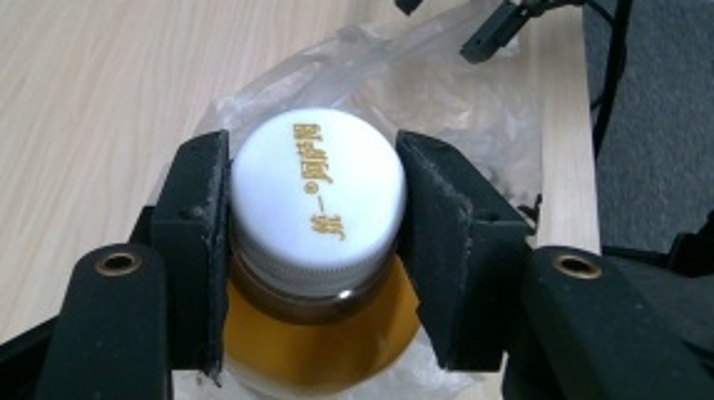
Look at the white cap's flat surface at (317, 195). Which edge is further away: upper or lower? upper
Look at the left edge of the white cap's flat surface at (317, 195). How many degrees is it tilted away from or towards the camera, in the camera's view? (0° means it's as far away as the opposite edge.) towards by 6 deg
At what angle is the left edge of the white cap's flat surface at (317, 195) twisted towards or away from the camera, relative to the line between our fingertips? towards by 1 deg
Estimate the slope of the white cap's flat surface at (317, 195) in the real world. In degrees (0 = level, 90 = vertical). 10 deg
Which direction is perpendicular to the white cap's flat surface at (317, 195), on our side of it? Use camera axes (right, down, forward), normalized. x=0.16, y=-0.49, z=-0.86
